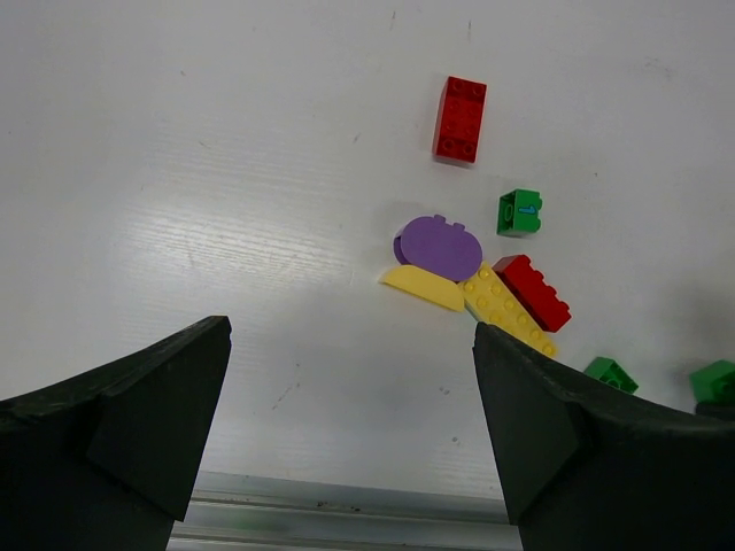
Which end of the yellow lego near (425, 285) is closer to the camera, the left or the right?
The left end
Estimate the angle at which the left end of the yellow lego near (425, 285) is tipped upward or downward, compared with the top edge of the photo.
Upward by 22 degrees
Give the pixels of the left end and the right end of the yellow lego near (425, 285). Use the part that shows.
(385, 269) and (466, 302)
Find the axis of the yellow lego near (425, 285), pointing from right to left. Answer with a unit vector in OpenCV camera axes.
[-0.92, -0.37, -0.10]
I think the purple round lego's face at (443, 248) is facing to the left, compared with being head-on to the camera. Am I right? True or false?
False
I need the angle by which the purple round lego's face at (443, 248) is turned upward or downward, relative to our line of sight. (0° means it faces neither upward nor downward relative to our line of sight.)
Upward by 6 degrees
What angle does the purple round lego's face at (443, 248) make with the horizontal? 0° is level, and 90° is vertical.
0 degrees
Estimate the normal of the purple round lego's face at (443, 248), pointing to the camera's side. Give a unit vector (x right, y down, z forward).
[0.13, -0.04, -0.99]
